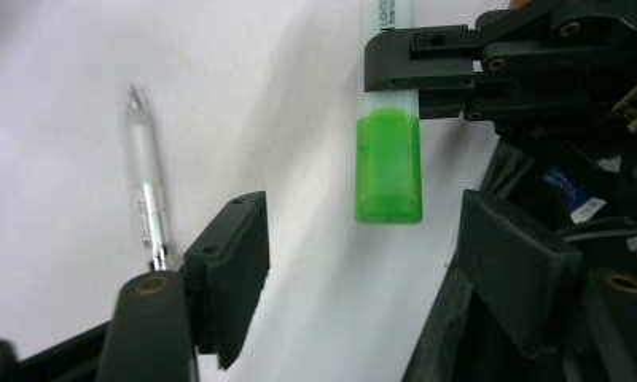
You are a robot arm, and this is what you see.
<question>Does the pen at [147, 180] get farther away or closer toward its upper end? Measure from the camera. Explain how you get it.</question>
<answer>Ends: upper [134, 86]; lower [160, 270]
Axis, lower to upper (right, down, forward): [-0.21, -0.96, 0.16]
Result: Farther away</answer>
